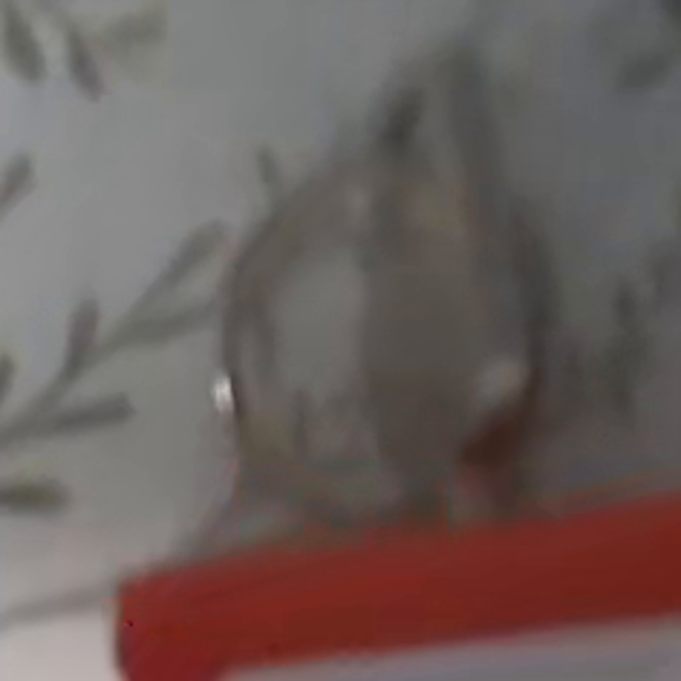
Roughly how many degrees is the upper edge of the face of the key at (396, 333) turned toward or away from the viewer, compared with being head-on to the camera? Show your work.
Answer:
Normal (right, down, forward): x=-0.10, y=-0.11, z=-0.99
Result: Away from the viewer by 7°
